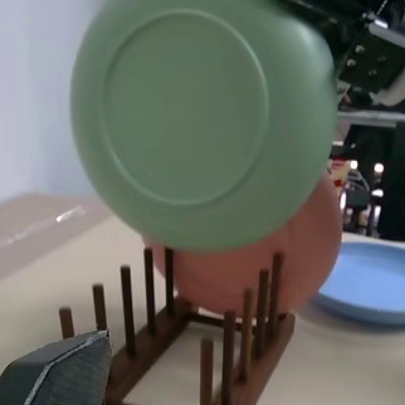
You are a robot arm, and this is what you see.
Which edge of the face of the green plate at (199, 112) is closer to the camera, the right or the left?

the right edge

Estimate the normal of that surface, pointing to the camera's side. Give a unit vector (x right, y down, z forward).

[-0.27, 0.21, -0.94]

